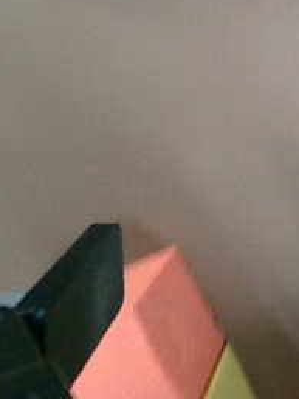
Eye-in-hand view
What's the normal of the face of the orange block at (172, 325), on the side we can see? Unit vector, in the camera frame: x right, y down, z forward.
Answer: x=0.80, y=-0.32, z=-0.50
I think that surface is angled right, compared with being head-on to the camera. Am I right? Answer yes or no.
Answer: Yes
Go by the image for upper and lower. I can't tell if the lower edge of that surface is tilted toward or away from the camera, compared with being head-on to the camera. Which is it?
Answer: Toward
